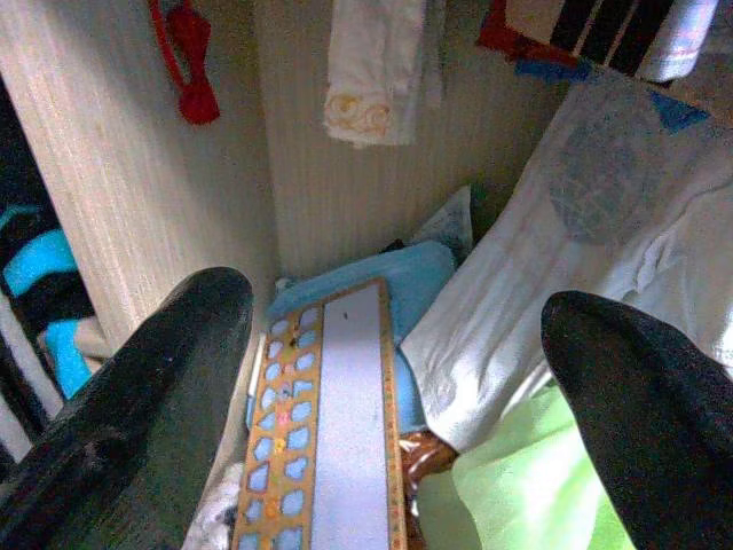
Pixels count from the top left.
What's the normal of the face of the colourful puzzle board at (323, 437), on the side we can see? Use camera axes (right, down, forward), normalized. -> (-0.45, -0.59, -0.67)
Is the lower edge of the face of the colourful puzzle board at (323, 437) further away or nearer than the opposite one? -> nearer
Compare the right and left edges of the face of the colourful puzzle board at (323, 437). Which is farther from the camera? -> the left edge
